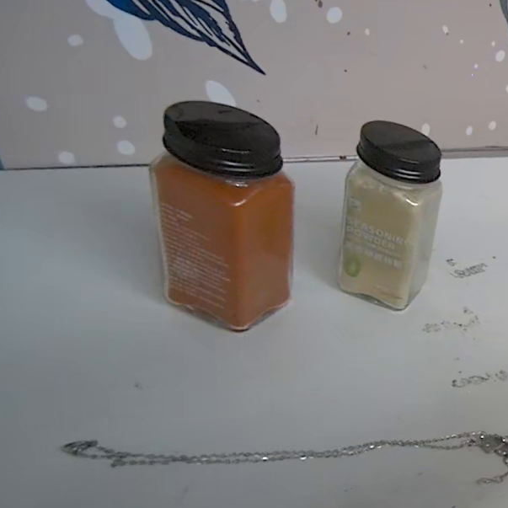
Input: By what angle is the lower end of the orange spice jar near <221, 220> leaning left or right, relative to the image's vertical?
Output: 4 deg right
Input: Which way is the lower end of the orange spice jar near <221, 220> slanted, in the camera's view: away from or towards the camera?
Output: Away from the camera
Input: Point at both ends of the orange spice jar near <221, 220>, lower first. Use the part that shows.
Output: <229, 330> and <213, 102>
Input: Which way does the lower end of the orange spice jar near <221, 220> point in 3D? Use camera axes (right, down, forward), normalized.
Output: x=-0.03, y=0.84, z=0.55
